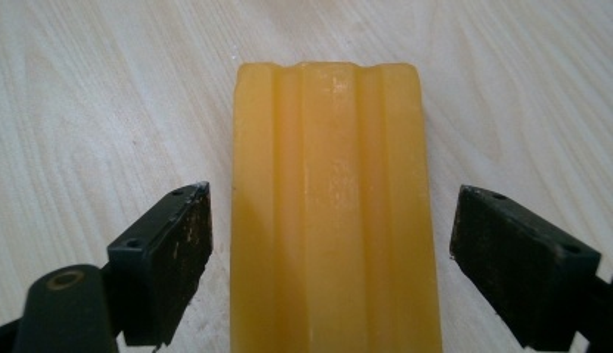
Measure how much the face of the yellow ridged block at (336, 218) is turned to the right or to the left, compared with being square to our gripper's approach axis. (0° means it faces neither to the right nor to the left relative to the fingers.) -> Right by 1°
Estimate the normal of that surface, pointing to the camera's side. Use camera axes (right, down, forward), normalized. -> (0.05, -0.16, -0.99)
